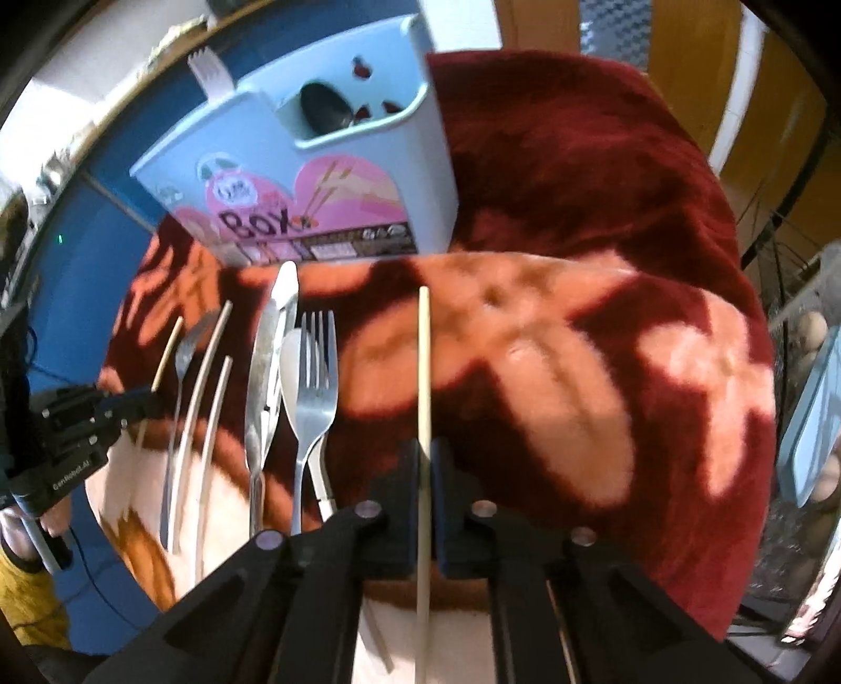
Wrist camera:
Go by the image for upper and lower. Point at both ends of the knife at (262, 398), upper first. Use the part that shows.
(289, 261) and (255, 538)
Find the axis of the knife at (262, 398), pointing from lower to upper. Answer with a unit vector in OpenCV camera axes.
x=0.04, y=-0.94, z=0.34
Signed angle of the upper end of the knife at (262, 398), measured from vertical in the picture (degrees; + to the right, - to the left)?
7
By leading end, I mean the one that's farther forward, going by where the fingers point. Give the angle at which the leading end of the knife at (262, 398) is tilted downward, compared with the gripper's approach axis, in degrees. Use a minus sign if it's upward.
-59
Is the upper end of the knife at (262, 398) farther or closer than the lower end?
farther
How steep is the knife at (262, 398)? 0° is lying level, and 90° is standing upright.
1 deg
